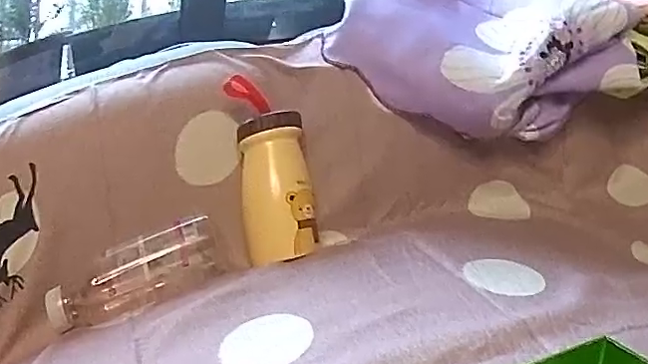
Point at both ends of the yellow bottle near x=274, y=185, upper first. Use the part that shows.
x=270, y=110 and x=282, y=261
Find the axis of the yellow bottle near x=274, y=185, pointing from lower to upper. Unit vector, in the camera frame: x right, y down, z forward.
x=-0.14, y=-0.96, z=0.25
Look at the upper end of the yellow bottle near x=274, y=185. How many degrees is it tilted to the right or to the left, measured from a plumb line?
left by 2°
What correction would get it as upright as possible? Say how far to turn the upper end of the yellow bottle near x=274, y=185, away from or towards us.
turn it towards us by 31°
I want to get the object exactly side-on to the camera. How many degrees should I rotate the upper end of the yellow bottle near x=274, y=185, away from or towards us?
turn it towards us by 15°
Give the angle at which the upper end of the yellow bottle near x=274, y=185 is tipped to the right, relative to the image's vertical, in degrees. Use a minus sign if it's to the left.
-5
